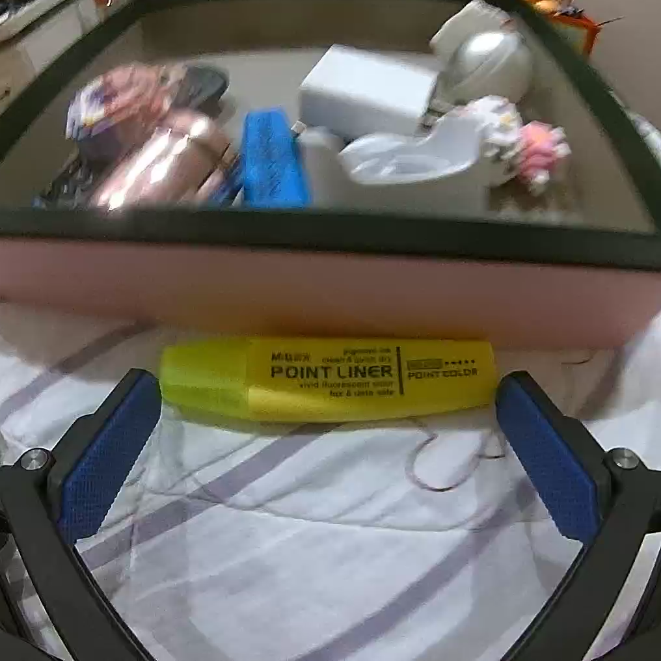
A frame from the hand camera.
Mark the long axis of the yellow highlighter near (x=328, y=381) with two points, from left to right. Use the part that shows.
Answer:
(x=159, y=378) and (x=497, y=370)
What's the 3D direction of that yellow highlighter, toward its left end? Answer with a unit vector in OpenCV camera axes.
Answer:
(-1.00, 0.03, 0.00)
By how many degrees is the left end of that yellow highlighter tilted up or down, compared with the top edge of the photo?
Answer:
Down by 1 degree
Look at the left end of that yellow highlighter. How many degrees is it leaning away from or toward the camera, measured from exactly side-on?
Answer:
Away by 1 degree
